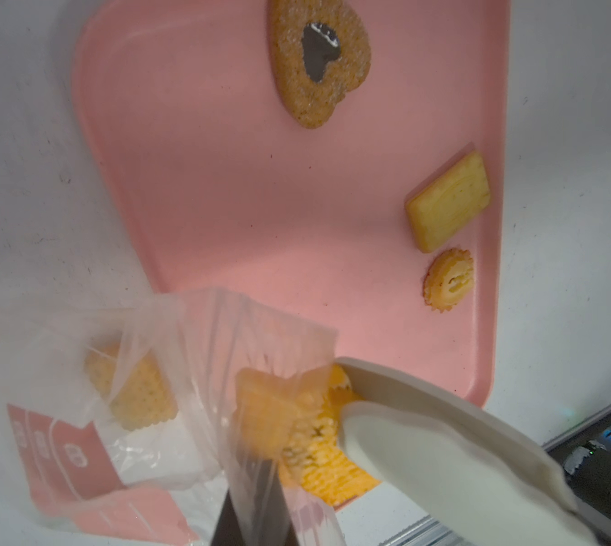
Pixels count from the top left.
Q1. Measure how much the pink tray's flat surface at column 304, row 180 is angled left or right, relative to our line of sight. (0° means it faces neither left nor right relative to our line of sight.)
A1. Right by 29 deg.

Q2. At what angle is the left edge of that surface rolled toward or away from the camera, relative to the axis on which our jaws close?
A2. Toward by 17 deg.

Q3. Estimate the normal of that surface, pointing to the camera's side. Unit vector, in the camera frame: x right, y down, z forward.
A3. (0.49, 0.26, -0.83)

